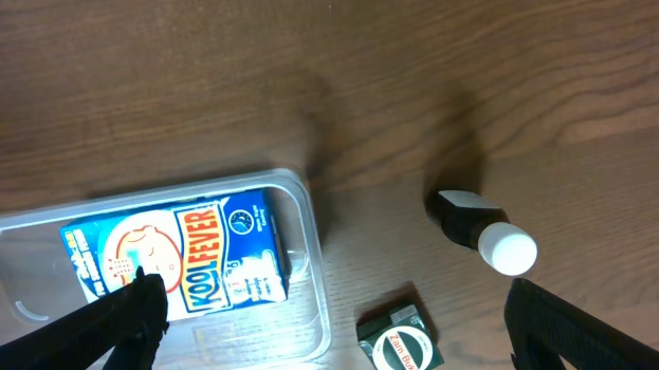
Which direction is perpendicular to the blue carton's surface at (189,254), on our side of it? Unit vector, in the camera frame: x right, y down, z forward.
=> [0.02, 0.19, -0.98]
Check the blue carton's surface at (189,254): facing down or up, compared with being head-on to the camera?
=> Down
